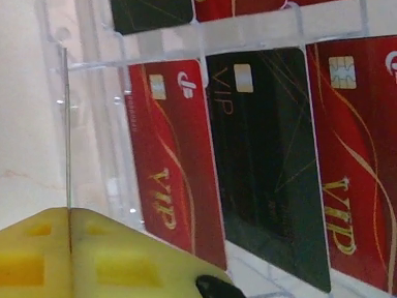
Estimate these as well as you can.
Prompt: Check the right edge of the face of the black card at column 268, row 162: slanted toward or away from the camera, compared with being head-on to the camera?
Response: Toward.

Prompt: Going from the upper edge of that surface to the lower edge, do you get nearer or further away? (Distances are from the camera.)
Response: Further away.

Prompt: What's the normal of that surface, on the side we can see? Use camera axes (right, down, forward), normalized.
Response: [-0.75, 0.26, -0.61]

